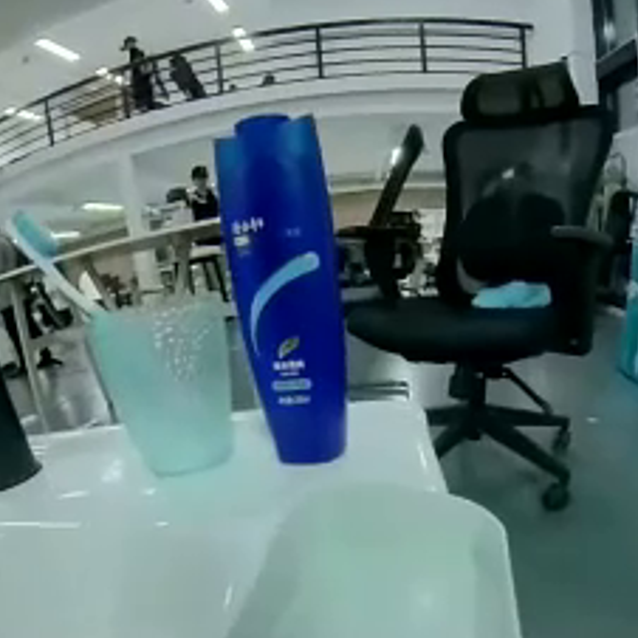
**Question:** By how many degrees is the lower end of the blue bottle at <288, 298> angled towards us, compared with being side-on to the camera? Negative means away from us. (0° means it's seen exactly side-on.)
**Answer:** -4

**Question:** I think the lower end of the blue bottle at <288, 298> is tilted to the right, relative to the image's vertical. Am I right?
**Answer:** yep

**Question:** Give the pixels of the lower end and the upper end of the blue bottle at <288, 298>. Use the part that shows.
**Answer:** <316, 463> and <259, 116>

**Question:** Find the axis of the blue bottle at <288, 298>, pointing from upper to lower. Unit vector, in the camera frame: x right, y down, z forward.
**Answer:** x=0.14, y=0.98, z=0.12

